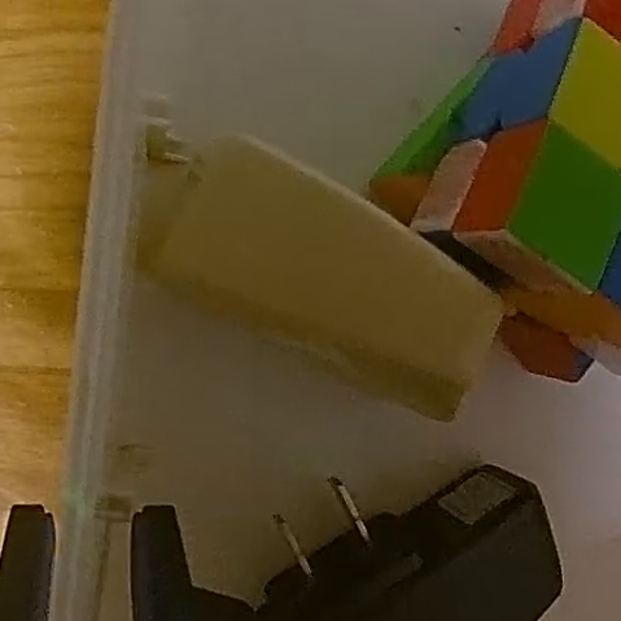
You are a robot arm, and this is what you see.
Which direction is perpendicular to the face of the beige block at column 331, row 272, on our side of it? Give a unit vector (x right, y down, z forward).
x=0.17, y=0.11, z=-0.98
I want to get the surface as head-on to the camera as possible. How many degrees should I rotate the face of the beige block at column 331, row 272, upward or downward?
Turn it up by 4°.
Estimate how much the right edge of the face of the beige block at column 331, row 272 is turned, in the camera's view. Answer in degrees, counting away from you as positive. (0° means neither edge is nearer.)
12
